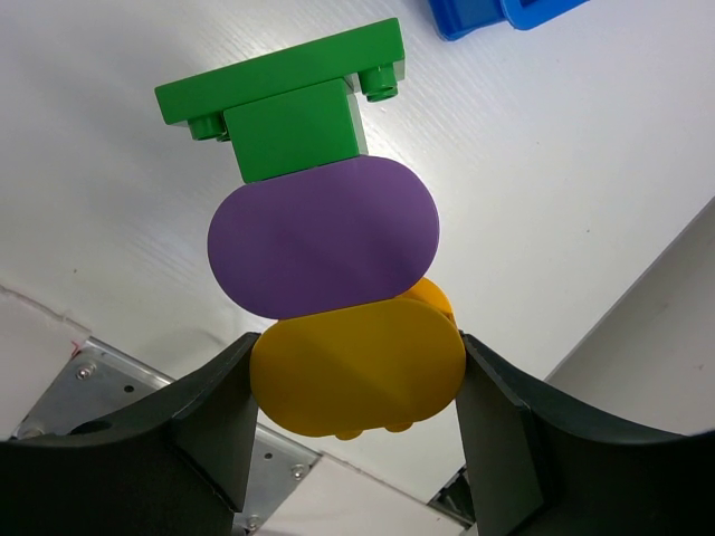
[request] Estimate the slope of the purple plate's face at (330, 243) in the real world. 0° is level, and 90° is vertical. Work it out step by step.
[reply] Normal (right, down, forward): [-0.08, 0.24, -0.97]
Up: [0.26, 0.33, -0.91]
Result: 20°
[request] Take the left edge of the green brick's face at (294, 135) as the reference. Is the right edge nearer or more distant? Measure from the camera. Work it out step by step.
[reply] Normal (right, down, forward): [-0.11, 0.23, -0.97]
Result: Nearer
